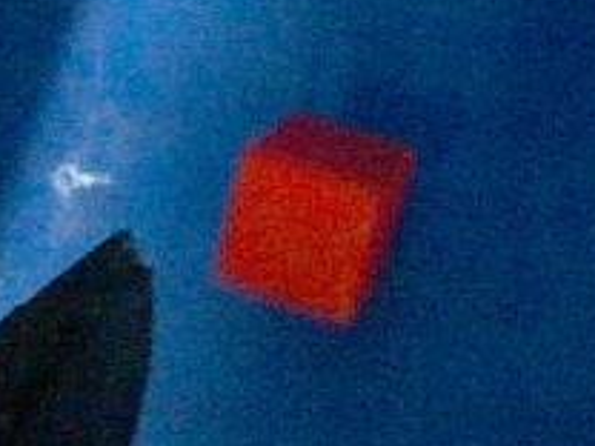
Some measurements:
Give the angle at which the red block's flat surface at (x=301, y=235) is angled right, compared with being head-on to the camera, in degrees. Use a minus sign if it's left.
-23
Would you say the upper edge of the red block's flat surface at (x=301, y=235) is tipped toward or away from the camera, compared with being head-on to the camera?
Toward.
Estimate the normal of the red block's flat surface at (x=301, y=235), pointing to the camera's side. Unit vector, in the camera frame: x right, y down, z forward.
(-0.34, 0.47, -0.81)
